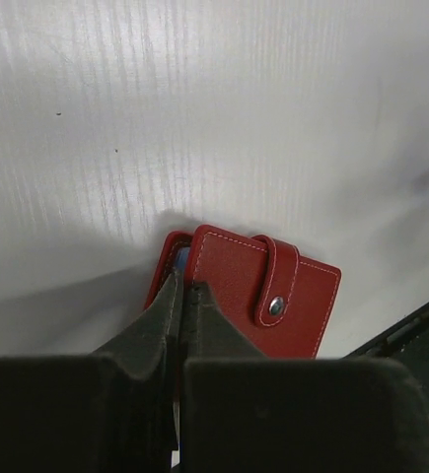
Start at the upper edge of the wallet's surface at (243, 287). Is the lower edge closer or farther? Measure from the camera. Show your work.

Normal (right, down, forward): (0.56, 0.25, -0.79)
Result: farther

